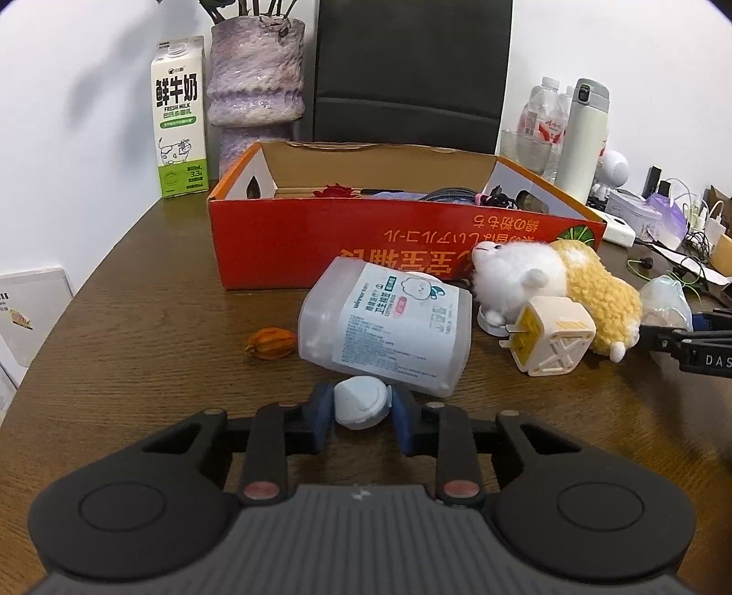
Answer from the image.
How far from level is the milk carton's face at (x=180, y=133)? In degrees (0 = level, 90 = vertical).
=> 89°
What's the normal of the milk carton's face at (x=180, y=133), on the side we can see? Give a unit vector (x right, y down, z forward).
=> (0.34, 0.55, -0.76)
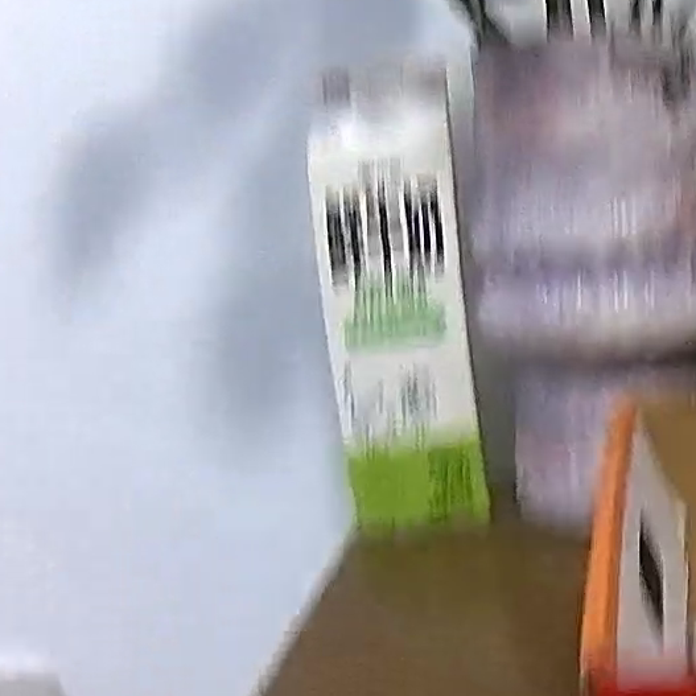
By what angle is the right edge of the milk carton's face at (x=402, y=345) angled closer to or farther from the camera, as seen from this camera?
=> closer to the camera by 5°
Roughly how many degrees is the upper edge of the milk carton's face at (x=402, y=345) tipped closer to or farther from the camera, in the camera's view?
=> closer to the camera by 12°
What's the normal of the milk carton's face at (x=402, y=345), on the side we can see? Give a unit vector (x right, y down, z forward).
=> (-0.13, 0.22, -0.97)
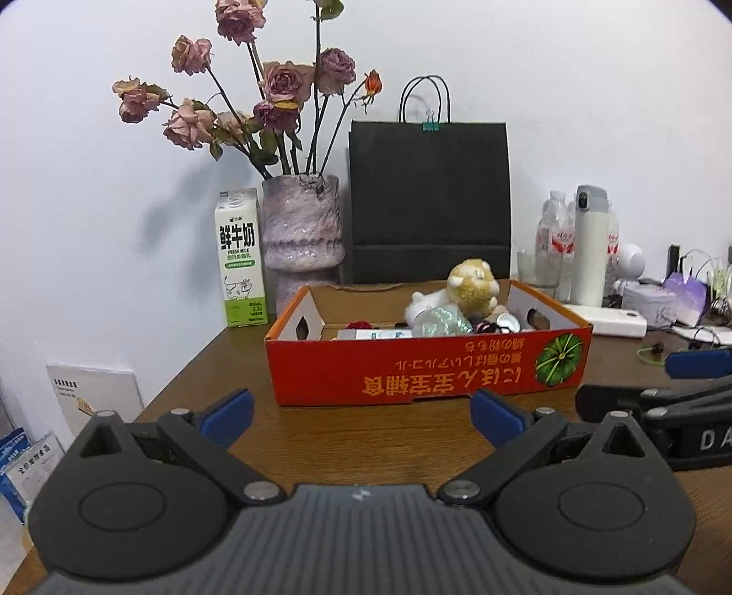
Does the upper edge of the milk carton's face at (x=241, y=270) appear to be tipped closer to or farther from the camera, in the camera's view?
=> closer to the camera
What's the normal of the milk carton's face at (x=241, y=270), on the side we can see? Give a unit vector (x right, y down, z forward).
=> (0.20, 0.23, -0.95)
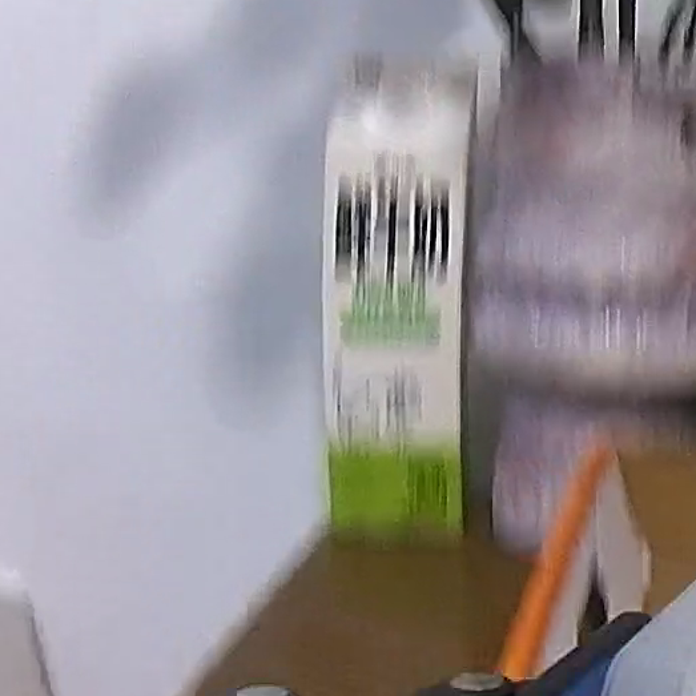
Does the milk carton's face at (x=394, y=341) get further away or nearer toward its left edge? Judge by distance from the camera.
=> further away
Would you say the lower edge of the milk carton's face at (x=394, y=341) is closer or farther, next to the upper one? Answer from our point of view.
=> farther
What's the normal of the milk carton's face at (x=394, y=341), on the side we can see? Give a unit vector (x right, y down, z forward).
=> (-0.20, 0.24, -0.95)
